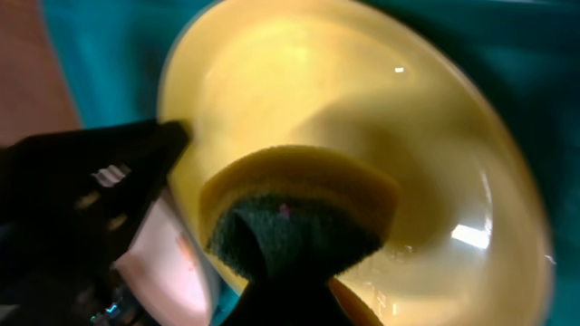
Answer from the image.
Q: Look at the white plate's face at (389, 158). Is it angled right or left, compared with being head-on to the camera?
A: left
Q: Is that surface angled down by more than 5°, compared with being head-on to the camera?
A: yep
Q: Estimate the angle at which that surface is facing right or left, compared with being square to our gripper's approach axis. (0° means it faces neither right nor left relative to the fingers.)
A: left by 38°
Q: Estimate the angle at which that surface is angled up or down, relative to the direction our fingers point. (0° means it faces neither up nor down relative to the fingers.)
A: down by 4°
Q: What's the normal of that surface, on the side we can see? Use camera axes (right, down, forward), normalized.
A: (-0.61, 0.38, -0.70)
